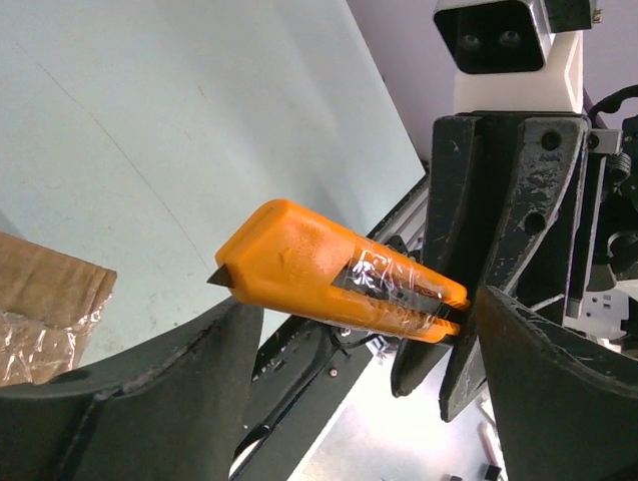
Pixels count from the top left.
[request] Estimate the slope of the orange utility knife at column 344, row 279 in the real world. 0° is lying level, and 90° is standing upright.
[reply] 8 deg
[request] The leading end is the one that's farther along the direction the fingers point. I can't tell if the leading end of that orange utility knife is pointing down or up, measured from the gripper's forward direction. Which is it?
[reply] down
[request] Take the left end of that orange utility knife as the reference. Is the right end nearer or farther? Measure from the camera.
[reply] farther
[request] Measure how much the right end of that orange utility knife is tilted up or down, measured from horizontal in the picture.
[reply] 18 deg down
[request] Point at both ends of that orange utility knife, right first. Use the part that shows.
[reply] column 464, row 317 and column 221, row 239
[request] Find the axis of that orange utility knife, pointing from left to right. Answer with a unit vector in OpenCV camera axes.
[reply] [0.65, 0.27, 0.71]
